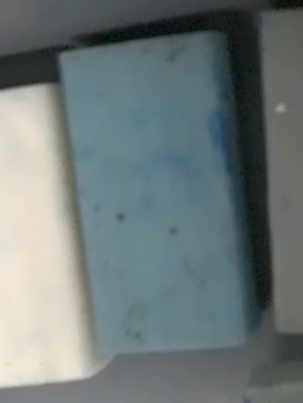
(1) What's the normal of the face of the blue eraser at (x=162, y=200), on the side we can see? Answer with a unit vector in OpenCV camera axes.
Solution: [-0.39, 0.23, -0.89]
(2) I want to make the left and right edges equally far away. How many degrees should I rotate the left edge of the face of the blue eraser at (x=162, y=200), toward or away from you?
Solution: Turn it 23 deg toward me
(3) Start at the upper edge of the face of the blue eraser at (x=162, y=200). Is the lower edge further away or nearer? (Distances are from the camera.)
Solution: Further away
